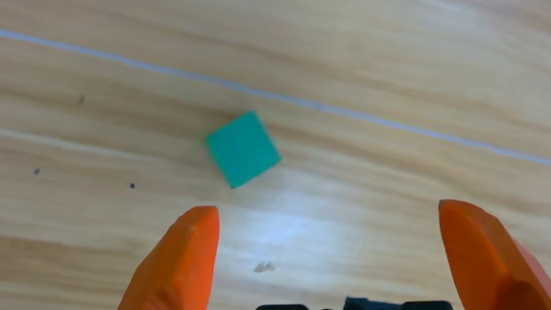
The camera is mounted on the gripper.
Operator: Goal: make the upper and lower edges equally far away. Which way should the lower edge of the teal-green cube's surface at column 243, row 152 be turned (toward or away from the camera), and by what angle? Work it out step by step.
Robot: Normal (right, down, forward): (0.08, 0.05, -1.00)
Result: Turn it 3 degrees toward the camera.
